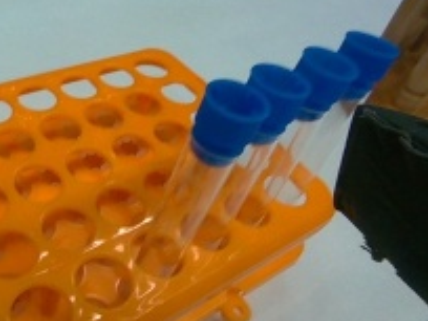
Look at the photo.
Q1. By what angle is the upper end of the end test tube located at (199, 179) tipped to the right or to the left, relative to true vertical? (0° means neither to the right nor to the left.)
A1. Right by 1°.

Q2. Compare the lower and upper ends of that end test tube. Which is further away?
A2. Lower.

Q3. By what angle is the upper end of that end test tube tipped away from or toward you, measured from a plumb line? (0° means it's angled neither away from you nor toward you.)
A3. Toward by 2°.

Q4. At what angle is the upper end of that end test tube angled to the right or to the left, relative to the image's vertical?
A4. Right by 26°.

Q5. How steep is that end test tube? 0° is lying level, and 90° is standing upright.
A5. 88°.

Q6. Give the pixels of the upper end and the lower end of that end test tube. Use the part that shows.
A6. (245, 85) and (152, 273)

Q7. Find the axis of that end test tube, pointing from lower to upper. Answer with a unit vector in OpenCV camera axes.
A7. (0.32, -0.65, -0.69)

